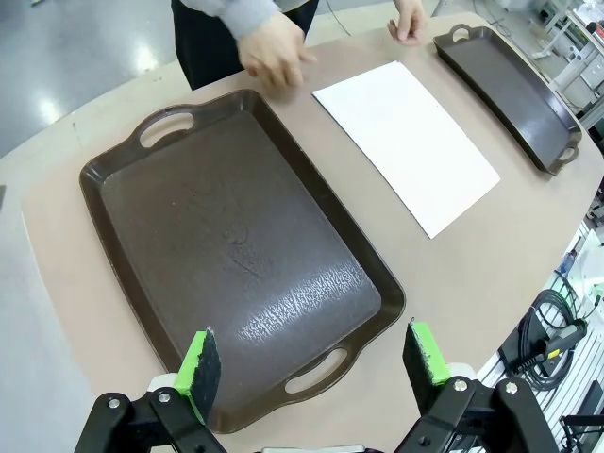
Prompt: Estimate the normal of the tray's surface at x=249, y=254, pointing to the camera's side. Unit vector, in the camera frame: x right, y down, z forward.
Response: (0.17, -0.35, -0.92)

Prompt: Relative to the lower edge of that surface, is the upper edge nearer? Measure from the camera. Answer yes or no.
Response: No.

